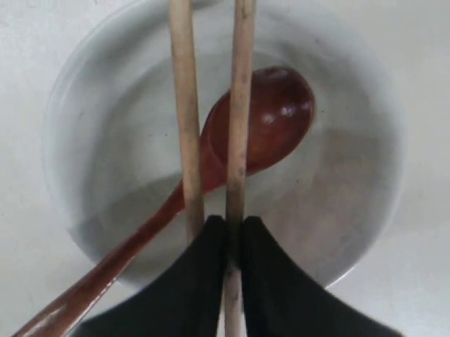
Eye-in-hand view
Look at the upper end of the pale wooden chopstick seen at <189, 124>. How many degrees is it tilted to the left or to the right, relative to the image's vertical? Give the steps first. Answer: Ends: upper <179, 0>; lower <198, 239>
Result: 5° left.
